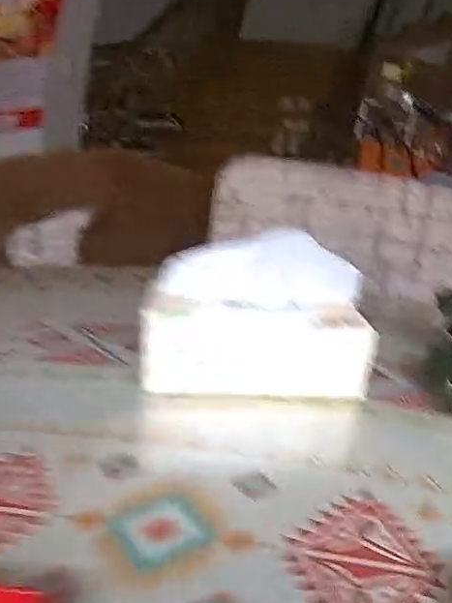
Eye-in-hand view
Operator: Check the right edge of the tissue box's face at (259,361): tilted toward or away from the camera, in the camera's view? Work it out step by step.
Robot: Normal (right, down, forward): x=0.08, y=0.27, z=-0.96
Result: Away
